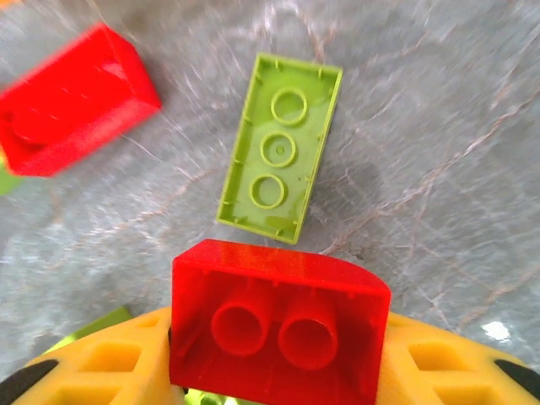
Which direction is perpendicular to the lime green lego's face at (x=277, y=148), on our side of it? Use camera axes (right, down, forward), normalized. [-0.17, 0.07, -0.98]
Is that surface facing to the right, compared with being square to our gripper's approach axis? no
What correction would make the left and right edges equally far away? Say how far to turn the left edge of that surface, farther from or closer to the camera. turn it closer to the camera by 9 deg
